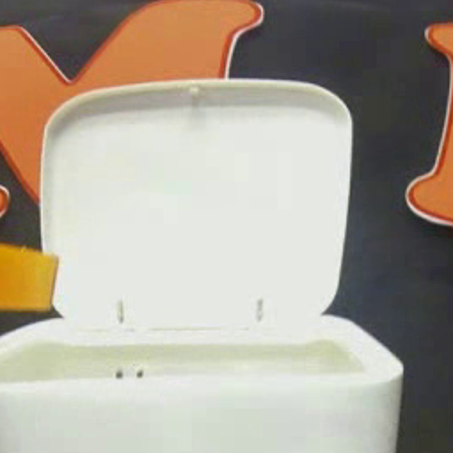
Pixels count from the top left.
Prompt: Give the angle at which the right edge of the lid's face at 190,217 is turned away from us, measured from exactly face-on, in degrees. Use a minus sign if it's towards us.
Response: -8

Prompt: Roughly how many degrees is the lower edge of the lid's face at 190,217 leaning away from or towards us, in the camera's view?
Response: Towards us by 3 deg

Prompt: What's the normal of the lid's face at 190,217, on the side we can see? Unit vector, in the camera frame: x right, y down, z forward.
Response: (-0.09, -0.04, -1.00)

